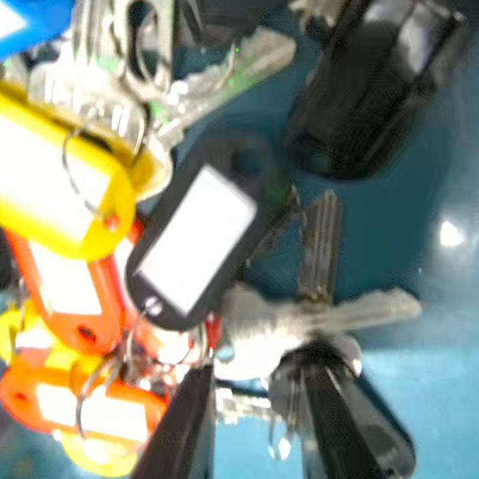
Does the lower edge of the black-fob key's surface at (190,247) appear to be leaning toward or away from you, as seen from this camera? Away from me
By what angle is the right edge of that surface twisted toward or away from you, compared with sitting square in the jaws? Toward me by 8 degrees
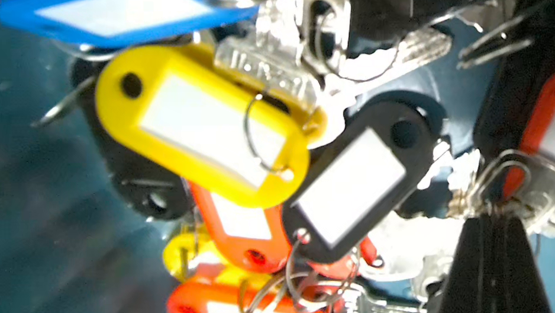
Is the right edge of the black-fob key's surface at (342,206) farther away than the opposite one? No
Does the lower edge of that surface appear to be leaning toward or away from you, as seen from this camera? Away from me
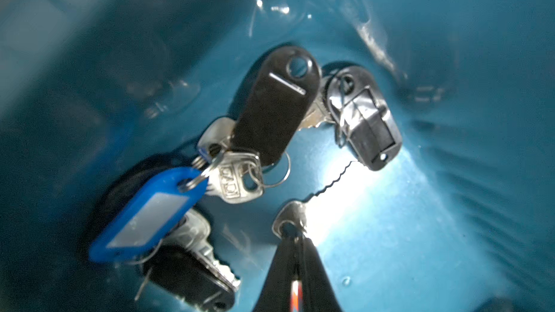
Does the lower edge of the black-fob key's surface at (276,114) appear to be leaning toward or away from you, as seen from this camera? Away from me
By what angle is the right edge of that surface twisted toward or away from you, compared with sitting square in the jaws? Away from me by 5 degrees
